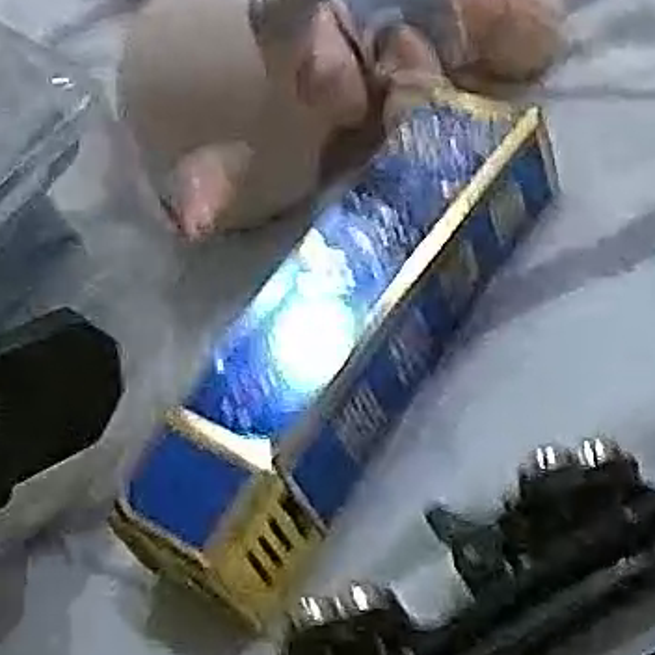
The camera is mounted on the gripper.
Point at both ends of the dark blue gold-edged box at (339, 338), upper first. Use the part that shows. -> (520, 95) and (177, 590)
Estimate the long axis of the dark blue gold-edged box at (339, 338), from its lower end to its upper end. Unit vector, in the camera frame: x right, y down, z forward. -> [0.56, -0.73, 0.38]
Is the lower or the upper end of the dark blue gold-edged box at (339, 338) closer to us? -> The lower end.
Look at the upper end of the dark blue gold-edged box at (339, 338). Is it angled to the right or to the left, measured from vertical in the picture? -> To the right.
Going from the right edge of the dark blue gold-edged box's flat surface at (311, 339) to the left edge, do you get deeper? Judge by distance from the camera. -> Yep.
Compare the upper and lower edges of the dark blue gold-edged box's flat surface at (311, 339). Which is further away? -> The upper edge.
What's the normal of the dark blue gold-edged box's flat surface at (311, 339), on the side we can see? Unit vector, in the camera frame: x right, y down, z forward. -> [-0.34, -0.64, -0.69]
